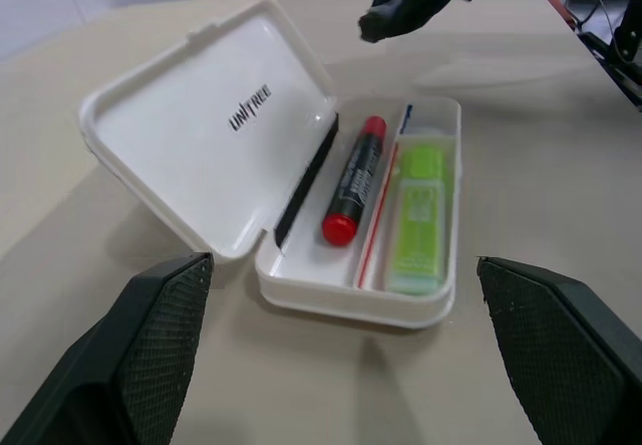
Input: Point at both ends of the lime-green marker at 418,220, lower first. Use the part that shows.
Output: 413,294 and 422,144
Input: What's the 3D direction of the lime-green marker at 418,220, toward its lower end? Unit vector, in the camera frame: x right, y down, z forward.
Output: (-0.21, 0.65, -0.73)
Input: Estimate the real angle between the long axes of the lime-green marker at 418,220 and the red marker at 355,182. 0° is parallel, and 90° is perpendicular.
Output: 3 deg
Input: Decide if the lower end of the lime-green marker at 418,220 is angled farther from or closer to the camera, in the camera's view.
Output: closer to the camera
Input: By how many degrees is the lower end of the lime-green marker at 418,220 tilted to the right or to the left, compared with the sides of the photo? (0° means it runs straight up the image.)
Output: to the left by 3 deg
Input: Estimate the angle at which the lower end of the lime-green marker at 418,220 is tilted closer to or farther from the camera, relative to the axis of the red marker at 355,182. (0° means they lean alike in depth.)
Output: 0 deg
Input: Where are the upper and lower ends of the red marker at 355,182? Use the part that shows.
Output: 377,116 and 333,244
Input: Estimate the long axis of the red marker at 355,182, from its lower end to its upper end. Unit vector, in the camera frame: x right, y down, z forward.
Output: (0.26, -0.64, 0.72)
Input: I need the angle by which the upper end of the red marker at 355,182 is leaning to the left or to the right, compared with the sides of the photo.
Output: to the right by 19 deg
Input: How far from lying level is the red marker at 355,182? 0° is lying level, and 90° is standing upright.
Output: 1 deg
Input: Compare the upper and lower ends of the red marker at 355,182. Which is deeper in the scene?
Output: the upper end
